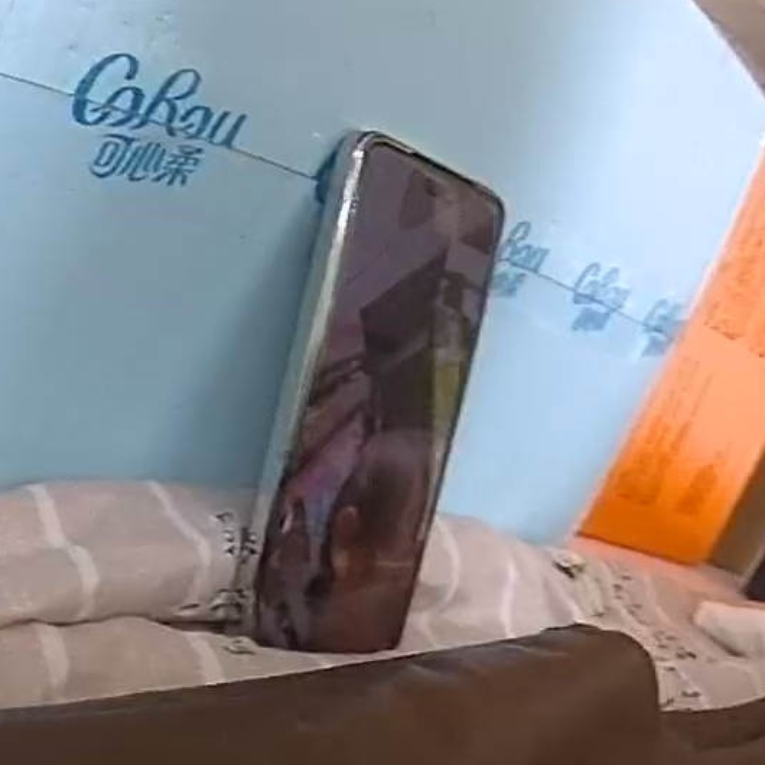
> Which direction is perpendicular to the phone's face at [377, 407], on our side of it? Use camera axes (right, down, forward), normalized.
(0.74, 0.15, -0.66)
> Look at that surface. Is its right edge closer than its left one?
No.
